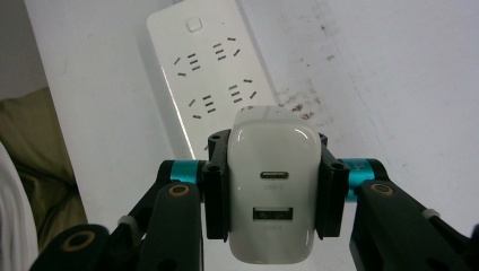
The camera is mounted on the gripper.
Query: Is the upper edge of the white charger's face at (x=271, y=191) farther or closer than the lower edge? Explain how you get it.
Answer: Normal (right, down, forward): [-0.03, 0.21, -0.98]
Result: Closer
